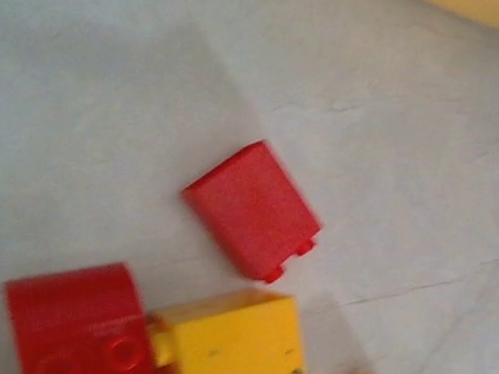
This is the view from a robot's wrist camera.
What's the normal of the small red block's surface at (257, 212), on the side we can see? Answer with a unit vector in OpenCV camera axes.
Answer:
[0.35, -0.07, -0.93]
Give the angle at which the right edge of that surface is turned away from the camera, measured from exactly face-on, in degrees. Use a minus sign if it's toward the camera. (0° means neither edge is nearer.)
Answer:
21
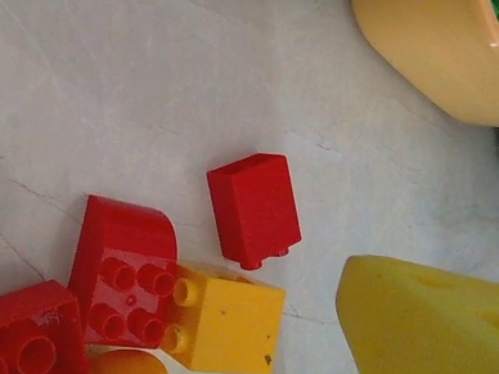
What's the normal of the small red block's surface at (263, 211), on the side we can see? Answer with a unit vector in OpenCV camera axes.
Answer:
[0.66, 0.10, -0.74]
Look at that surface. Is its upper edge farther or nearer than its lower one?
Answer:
nearer
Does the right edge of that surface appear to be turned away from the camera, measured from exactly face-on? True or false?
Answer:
true
